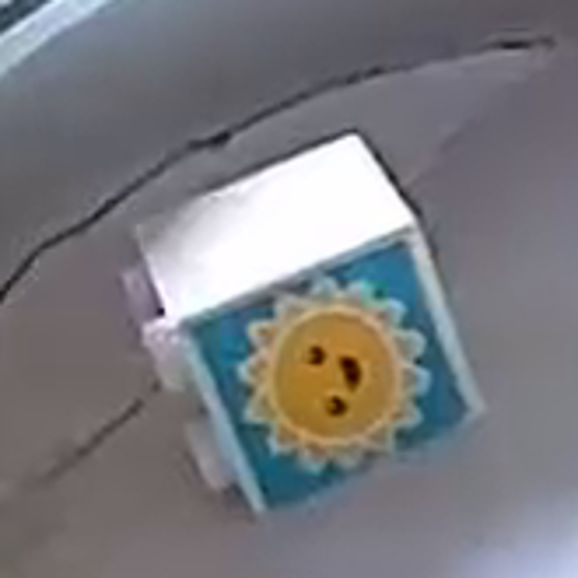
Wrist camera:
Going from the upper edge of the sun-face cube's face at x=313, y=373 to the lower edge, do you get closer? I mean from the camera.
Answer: nope
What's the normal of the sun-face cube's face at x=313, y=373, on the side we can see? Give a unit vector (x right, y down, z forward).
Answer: [0.23, 0.41, -0.88]
